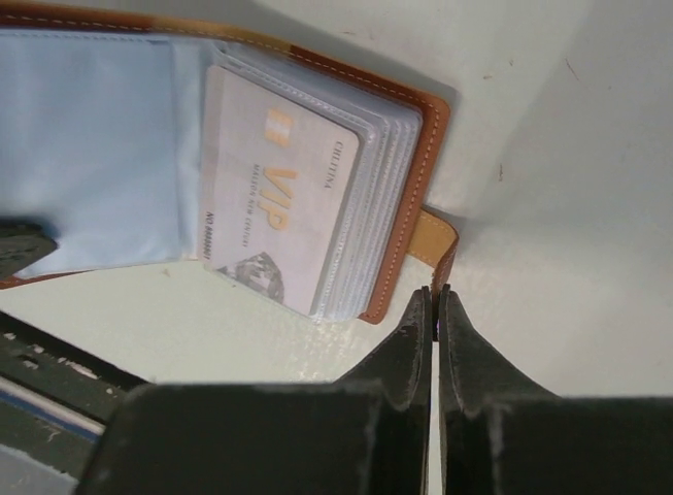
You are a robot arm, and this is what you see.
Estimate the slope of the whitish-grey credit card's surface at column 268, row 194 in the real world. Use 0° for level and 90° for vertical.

6 degrees

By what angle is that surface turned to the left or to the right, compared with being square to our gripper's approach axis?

left by 17 degrees

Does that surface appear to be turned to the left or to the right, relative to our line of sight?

left

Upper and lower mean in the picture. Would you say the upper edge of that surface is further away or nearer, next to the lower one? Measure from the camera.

nearer

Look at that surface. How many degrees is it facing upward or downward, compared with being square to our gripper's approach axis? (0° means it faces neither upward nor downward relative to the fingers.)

up by 21 degrees

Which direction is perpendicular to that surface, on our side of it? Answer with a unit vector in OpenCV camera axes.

x=-0.46, y=0.48, z=-0.75

